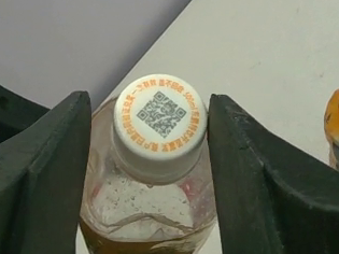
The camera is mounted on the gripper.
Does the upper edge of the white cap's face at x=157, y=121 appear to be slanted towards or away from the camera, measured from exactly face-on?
away
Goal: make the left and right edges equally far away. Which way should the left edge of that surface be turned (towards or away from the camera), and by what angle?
0°
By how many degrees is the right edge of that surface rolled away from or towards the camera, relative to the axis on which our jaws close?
towards by 1°
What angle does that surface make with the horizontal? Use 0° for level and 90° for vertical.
25°
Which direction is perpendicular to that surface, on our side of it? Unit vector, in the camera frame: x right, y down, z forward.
(0.02, -0.26, -0.97)
